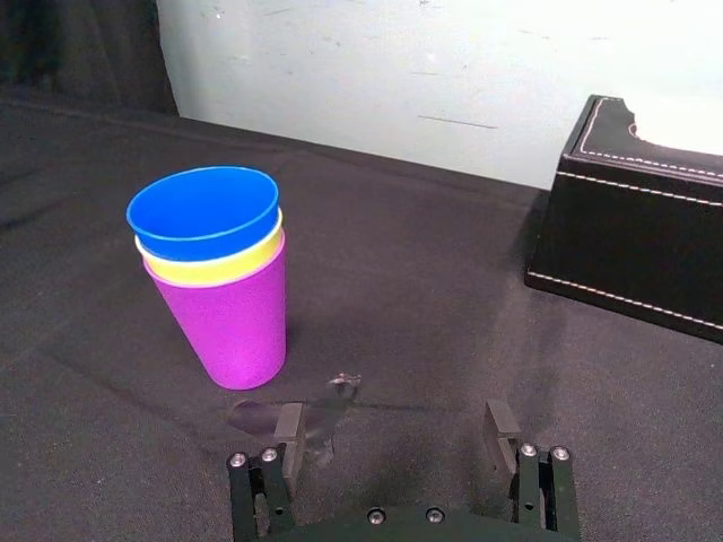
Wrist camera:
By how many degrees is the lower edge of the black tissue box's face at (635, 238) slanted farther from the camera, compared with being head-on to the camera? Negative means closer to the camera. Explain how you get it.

Normal (right, down, forward): (-0.49, 0.55, -0.67)
Result: 30

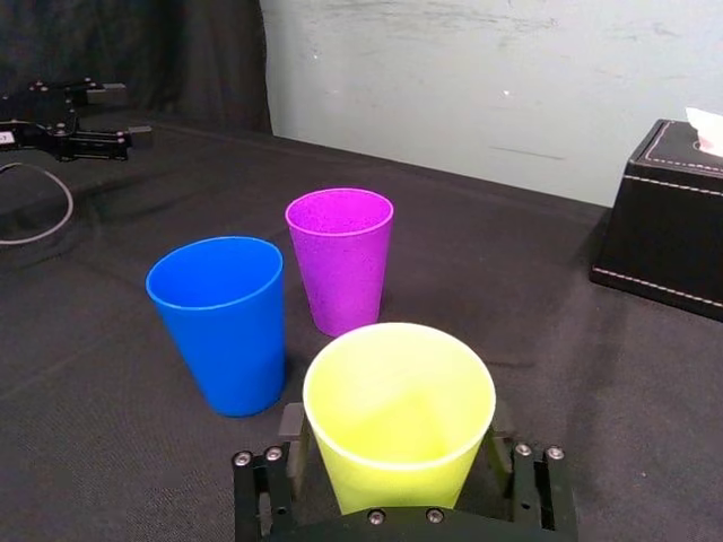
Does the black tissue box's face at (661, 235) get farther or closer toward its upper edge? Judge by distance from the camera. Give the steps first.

Normal (right, down, forward): (-0.61, 0.46, -0.65)
Result: closer

